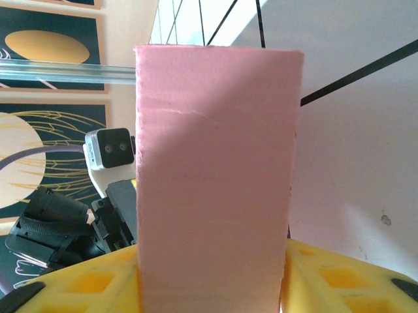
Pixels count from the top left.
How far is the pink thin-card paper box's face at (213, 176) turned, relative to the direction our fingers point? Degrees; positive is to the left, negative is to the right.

-2

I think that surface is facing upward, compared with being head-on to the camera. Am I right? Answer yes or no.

no

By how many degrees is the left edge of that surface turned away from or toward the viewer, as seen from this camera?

2 deg toward

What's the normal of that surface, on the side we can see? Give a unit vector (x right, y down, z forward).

[0.02, 0.17, -0.99]

